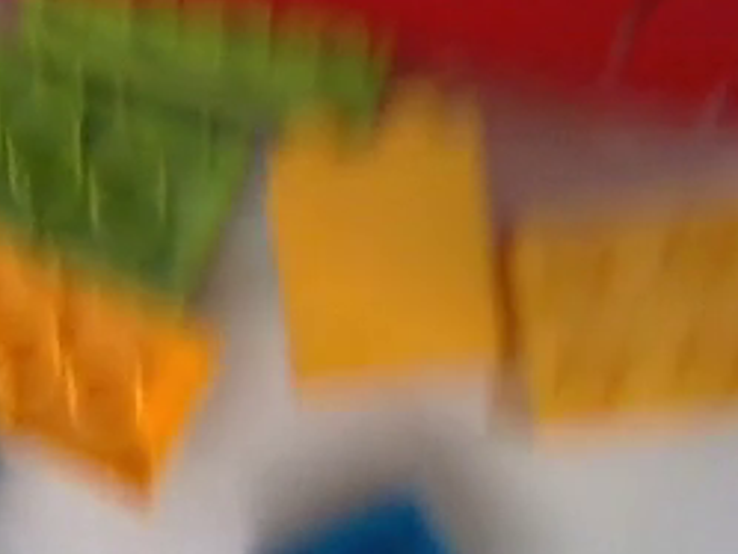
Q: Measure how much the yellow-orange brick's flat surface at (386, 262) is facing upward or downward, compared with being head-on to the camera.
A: up by 7°
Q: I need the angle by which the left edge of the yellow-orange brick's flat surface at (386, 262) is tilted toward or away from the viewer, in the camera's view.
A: toward by 4°
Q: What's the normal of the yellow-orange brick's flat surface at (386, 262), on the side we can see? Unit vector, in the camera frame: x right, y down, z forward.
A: x=0.06, y=-0.12, z=-0.99
